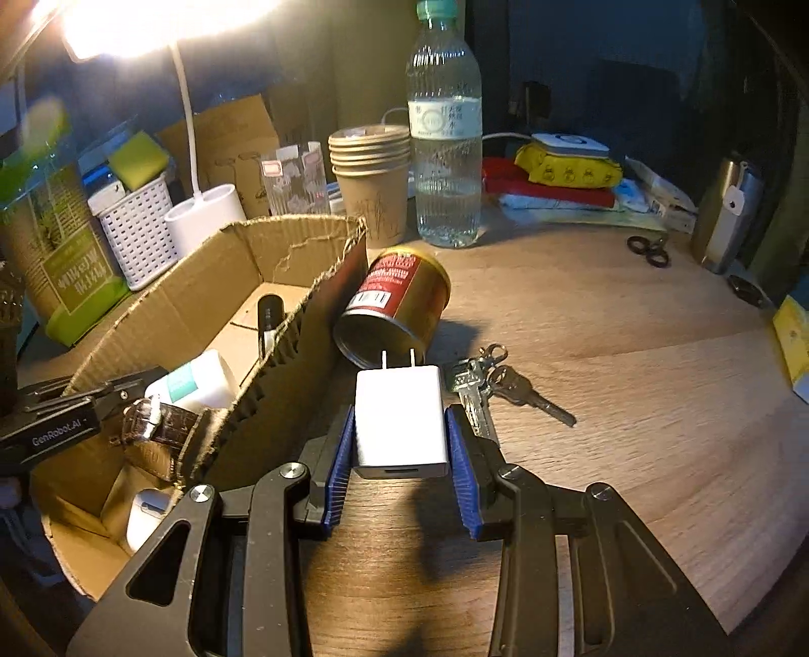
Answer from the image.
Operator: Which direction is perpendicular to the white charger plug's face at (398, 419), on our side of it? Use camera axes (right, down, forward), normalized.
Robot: x=-0.09, y=-0.65, z=-0.75
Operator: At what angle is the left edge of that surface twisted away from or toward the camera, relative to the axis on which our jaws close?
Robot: away from the camera by 6°
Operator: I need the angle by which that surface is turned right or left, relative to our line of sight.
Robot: left by 7°
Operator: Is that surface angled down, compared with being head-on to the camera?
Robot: no
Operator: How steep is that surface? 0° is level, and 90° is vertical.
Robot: 4°
